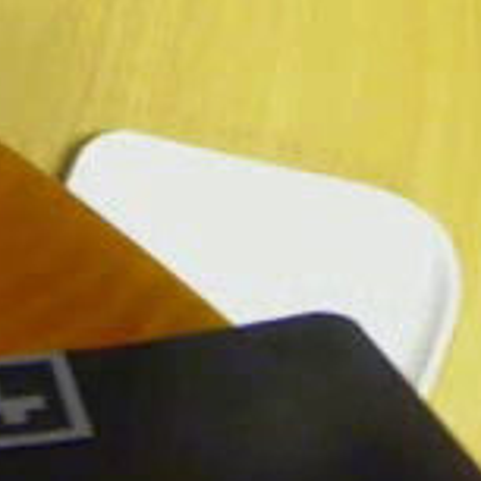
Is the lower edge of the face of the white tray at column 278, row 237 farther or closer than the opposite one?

closer

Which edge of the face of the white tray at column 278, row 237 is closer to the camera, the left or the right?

the left edge

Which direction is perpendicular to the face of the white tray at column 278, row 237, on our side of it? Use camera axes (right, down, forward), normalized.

x=0.32, y=-0.19, z=-0.93

